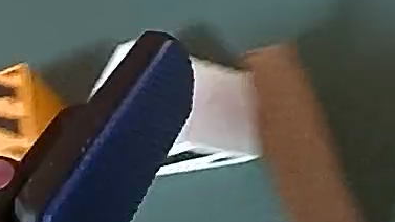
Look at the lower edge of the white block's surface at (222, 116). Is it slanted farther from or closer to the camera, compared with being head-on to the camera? Closer.
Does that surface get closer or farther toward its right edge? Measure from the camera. Farther.
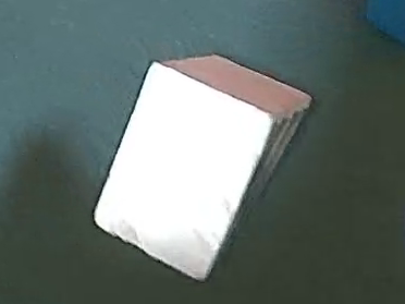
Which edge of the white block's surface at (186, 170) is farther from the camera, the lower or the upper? Lower.
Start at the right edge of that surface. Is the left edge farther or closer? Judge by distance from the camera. Farther.
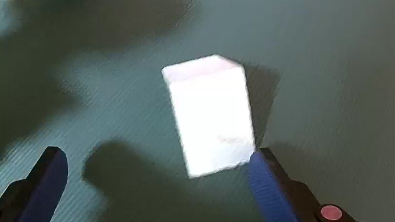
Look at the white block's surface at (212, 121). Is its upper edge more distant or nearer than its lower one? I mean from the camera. Nearer.
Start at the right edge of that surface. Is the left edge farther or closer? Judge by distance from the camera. Closer.
